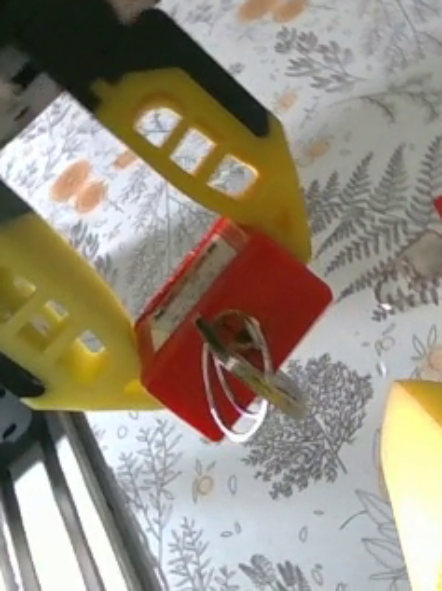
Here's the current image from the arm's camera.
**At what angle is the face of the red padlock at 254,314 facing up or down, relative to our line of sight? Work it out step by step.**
Normal (right, down, forward): (0.12, 0.21, -0.97)
Result: Down by 14 deg

